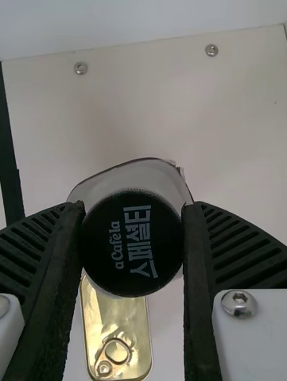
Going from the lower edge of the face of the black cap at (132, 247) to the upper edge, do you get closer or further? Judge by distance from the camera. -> closer
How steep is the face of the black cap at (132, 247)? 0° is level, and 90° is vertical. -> 17°
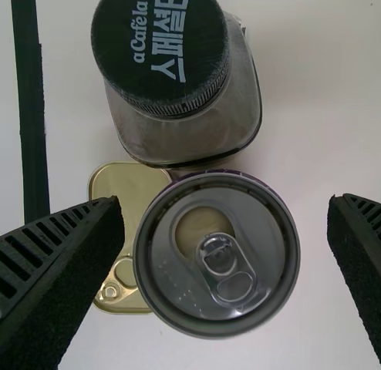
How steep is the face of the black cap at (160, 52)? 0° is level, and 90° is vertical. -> 3°
